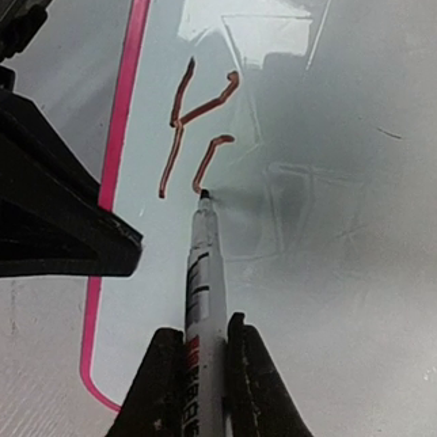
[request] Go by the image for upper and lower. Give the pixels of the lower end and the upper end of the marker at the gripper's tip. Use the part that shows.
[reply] (207,436) and (204,190)
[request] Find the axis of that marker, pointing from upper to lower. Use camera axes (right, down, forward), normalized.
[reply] (0.03, 0.42, -0.91)
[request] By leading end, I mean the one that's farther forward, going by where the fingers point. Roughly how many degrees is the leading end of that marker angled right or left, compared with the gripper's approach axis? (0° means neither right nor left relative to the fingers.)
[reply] 0 degrees
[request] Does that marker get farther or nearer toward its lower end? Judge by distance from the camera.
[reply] nearer
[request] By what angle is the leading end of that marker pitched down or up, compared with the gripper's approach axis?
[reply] down by 14 degrees
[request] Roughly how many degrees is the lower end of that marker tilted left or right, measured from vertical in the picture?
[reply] right by 1 degree
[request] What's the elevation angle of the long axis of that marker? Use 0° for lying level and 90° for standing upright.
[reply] 43 degrees
